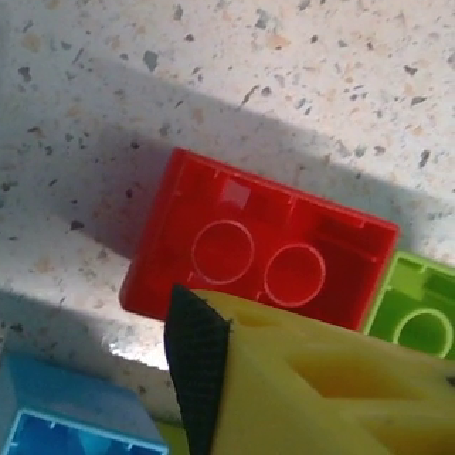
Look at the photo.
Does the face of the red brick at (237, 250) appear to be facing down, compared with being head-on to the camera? yes
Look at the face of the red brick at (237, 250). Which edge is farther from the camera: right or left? the right edge
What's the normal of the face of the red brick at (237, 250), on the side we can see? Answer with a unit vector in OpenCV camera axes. [0.51, 0.25, -0.82]
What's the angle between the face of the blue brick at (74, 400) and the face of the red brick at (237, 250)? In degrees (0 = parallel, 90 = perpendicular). 90 deg
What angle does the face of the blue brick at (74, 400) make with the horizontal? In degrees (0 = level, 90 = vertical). 87 deg
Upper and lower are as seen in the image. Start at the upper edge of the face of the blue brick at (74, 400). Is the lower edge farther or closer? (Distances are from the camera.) closer
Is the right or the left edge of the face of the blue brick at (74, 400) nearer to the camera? the left edge
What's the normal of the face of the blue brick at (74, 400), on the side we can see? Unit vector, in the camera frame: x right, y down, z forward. [0.34, -0.94, -0.07]
